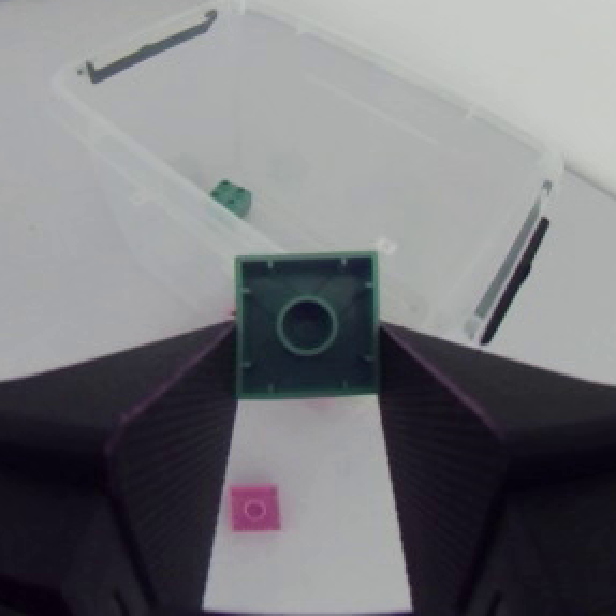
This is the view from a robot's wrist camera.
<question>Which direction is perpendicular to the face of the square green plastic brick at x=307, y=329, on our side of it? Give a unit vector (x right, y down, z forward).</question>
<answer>(-0.01, 0.00, -1.00)</answer>
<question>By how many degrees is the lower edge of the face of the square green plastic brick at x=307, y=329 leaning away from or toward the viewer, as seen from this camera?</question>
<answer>Away from the viewer by 3 degrees</answer>
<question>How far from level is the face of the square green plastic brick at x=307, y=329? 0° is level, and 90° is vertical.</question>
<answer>32 degrees</answer>
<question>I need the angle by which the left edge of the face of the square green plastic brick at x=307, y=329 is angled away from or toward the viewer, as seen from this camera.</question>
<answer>Away from the viewer by 1 degree</answer>
